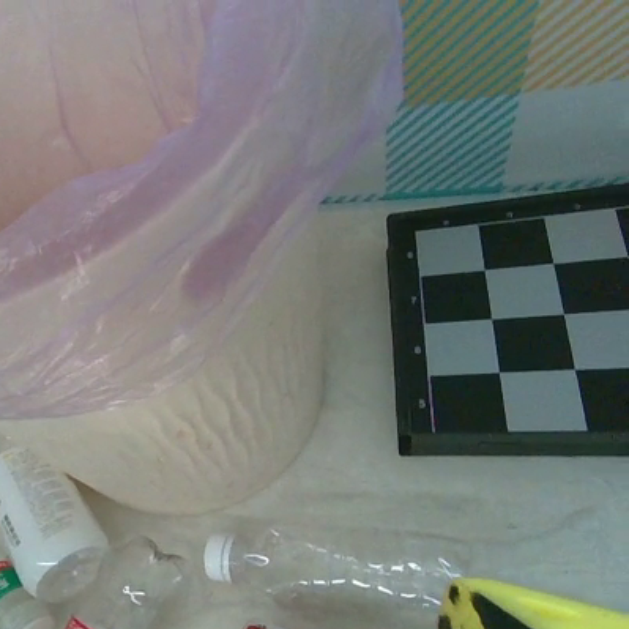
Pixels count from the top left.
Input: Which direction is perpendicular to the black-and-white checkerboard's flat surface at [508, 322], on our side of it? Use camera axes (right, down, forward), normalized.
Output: [-0.11, -0.55, -0.83]
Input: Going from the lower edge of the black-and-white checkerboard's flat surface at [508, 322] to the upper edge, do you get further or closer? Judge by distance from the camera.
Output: Further
